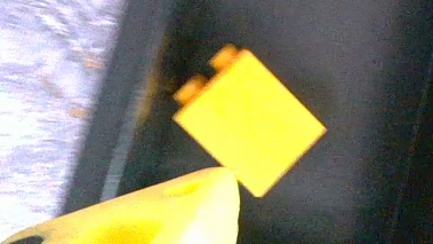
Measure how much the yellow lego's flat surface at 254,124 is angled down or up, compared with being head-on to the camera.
11° down
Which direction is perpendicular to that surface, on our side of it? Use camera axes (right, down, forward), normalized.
(-0.04, 0.19, -0.98)
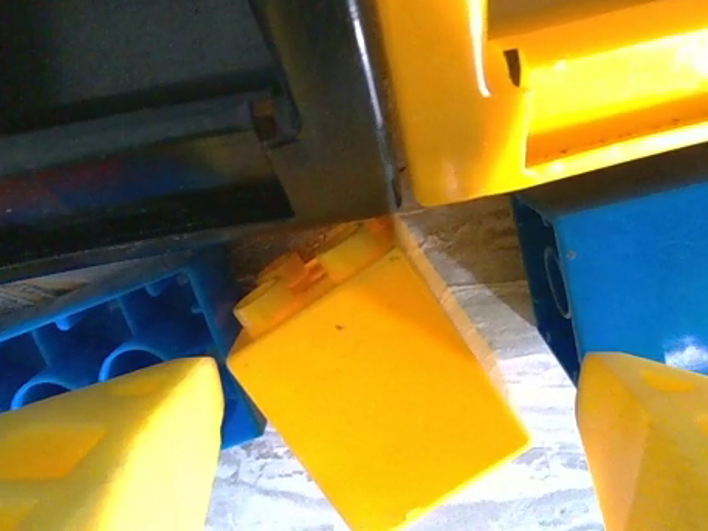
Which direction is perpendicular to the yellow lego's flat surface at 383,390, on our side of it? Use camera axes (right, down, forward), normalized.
(-0.05, 0.26, -0.96)
